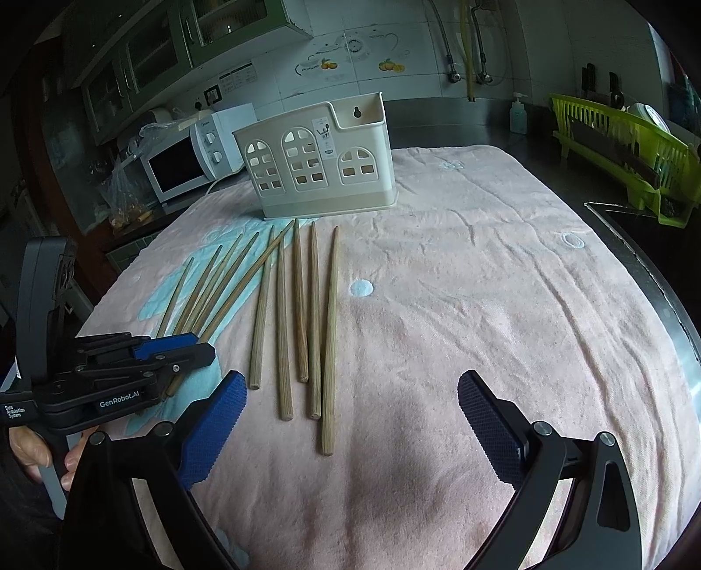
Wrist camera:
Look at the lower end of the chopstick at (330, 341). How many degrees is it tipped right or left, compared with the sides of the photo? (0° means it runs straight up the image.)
2° left
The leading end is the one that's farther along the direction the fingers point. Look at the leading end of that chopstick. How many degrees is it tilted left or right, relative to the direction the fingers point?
1° left
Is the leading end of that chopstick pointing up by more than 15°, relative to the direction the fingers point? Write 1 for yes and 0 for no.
1
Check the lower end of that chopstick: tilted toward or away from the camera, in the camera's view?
Toward
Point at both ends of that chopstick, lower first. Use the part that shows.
(326, 455) and (336, 226)
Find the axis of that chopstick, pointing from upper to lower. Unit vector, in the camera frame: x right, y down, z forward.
(0.02, 0.64, -0.77)
